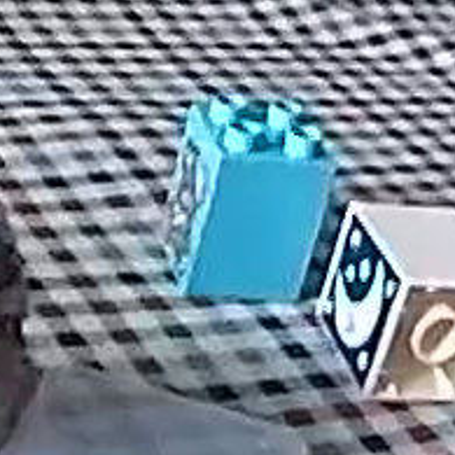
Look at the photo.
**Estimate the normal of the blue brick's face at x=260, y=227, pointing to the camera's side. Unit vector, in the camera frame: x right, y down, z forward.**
x=0.24, y=0.45, z=-0.86

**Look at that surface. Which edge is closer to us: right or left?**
Left

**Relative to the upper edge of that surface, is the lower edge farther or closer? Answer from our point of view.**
Farther

